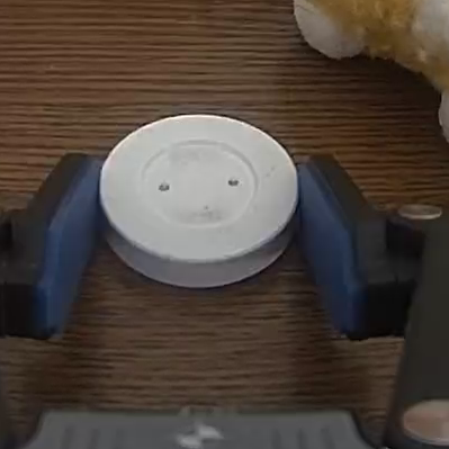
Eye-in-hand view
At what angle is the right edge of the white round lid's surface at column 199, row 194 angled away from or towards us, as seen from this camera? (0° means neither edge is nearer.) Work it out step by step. Normal (right, down, forward): x=-0.07, y=-0.61, z=-0.79
Result: Towards by 7 deg
